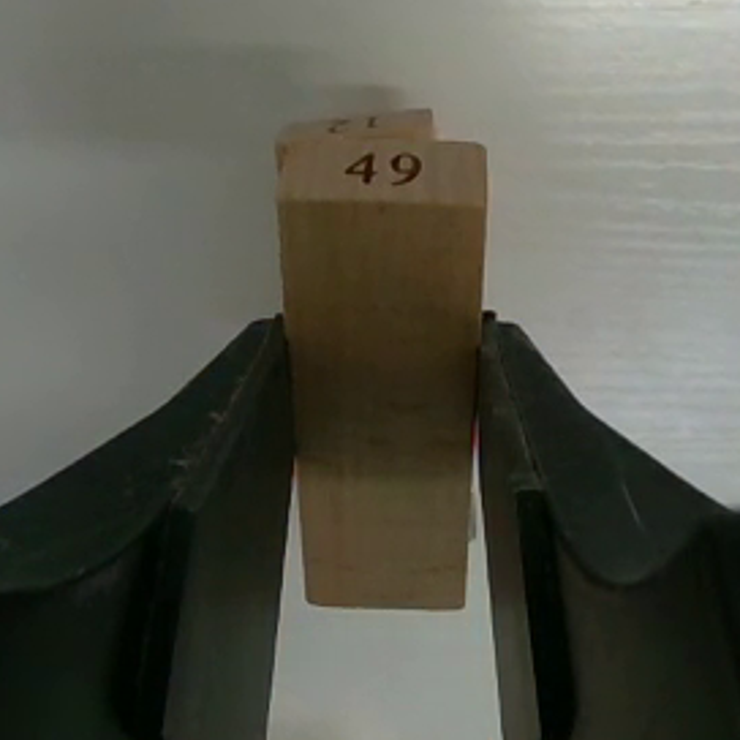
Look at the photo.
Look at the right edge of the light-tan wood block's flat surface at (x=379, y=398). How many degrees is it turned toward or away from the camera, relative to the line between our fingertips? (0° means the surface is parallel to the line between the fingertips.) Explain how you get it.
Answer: Normal (right, down, forward): x=-0.07, y=0.57, z=-0.82
Line between the fingertips: x=1.00, y=0.00, z=-0.06
Result: toward by 2°
